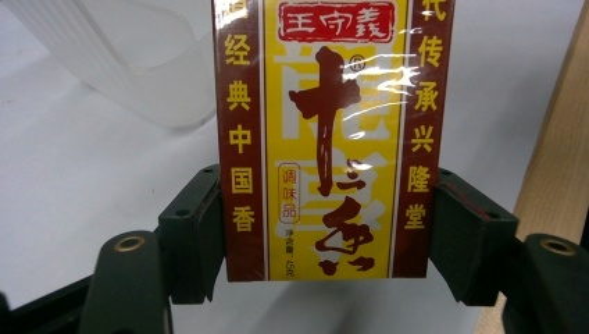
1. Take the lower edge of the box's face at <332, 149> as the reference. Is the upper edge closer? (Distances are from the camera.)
yes
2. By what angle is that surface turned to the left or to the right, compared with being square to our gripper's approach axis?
0 degrees
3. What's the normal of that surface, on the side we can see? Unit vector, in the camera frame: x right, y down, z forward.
x=0.01, y=0.20, z=-0.98
